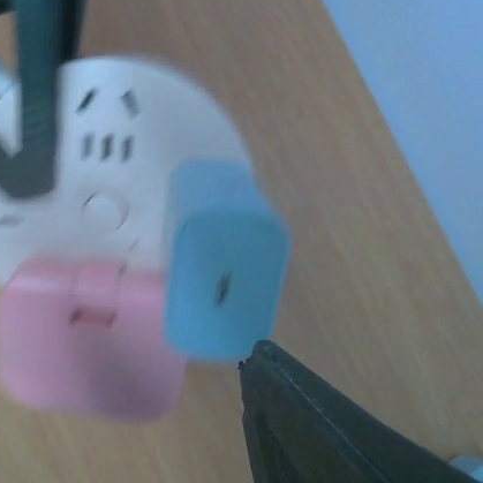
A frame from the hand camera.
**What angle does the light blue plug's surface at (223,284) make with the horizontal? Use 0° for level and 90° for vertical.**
43°.

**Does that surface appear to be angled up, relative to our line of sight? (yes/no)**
No.

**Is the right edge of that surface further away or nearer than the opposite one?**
Further away.

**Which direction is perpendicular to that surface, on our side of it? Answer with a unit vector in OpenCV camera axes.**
x=0.19, y=0.44, z=-0.88

